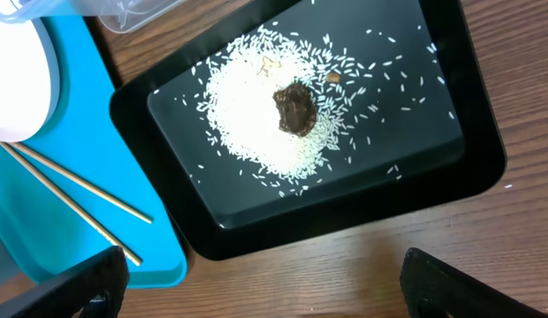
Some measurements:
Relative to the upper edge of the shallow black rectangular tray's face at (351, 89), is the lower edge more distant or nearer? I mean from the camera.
more distant
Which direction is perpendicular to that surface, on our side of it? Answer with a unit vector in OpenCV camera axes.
(-0.22, 0.38, -0.90)
